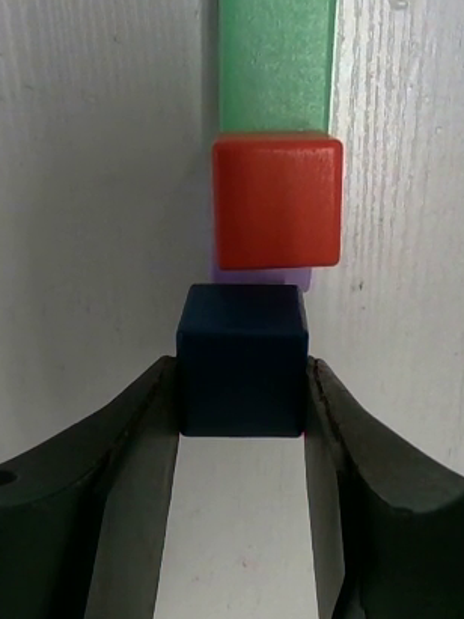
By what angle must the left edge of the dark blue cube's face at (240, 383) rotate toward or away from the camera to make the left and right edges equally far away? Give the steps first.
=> Normal (right, down, forward): [-0.03, 0.35, -0.94]
Result: Turn it toward the camera by 1°.
